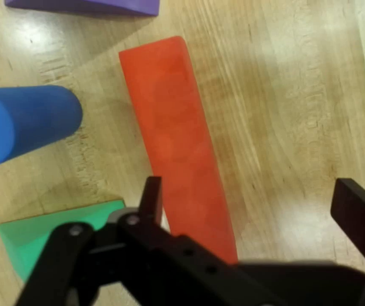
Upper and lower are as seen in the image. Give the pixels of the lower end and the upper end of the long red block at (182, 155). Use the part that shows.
(221, 267) and (143, 44)
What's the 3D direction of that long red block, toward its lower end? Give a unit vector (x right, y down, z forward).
x=0.32, y=0.92, z=0.23
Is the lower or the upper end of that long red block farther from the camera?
The lower end.
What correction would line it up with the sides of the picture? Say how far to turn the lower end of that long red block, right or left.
Turn it 19 degrees left.
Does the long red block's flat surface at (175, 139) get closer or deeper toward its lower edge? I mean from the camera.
Deeper.
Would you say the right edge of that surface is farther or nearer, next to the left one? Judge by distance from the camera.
Nearer.
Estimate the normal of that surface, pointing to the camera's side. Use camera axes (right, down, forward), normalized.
x=-0.11, y=0.27, z=-0.96
